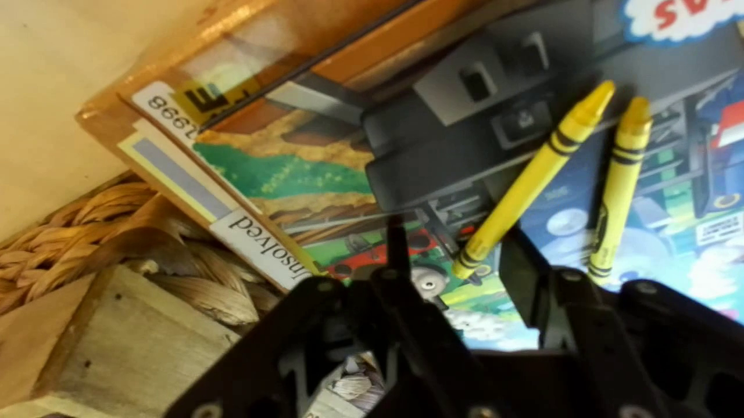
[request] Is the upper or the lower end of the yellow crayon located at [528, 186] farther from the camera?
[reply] Lower
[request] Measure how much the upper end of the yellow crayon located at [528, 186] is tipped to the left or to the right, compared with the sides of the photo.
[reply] Right by 38 degrees
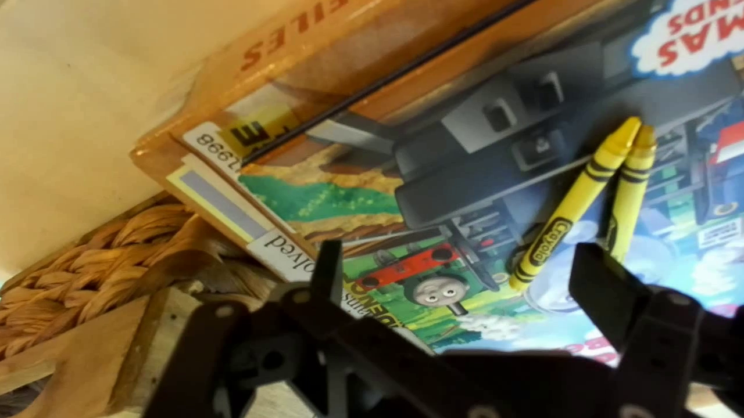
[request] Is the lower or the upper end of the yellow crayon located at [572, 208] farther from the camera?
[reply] Lower
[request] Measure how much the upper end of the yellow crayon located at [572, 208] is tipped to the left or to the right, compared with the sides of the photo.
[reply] Right by 36 degrees
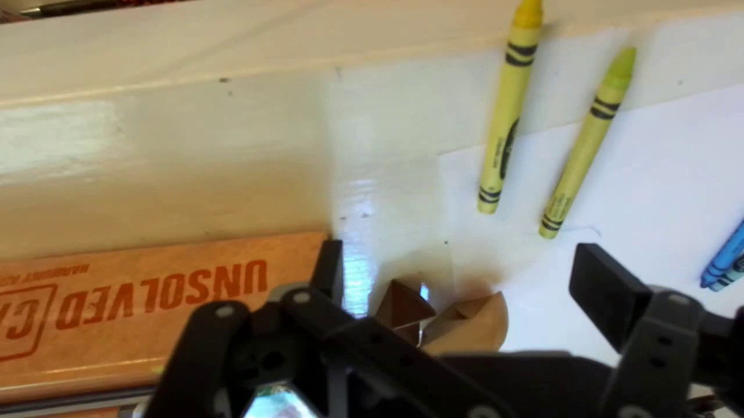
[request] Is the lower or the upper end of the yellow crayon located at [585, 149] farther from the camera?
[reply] Lower
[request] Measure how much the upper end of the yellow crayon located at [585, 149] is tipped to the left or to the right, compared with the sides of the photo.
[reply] Right by 25 degrees
